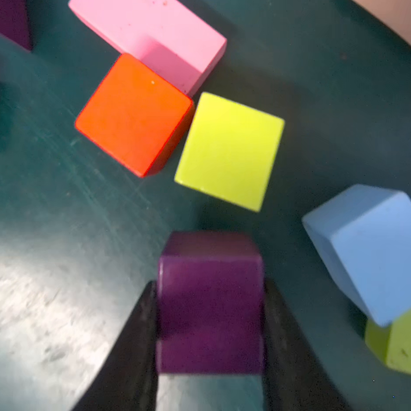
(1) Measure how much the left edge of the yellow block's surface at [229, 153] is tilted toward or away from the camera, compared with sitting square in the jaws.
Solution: 0 deg
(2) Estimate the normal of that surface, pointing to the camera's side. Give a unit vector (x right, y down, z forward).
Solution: x=0.00, y=0.13, z=-0.99
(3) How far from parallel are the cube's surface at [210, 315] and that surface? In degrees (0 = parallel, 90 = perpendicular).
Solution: 2 deg
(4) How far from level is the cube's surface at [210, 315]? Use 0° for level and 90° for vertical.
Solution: 1 deg
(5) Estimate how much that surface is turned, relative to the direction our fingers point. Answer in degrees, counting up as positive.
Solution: 34
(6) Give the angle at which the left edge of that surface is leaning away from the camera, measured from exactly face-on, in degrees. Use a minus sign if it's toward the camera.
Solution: -3
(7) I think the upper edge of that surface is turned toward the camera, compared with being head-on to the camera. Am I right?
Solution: yep
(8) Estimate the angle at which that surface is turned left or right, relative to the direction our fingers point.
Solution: 1 deg right
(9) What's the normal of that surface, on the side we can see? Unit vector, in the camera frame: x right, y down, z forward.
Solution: x=0.03, y=0.10, z=-0.99
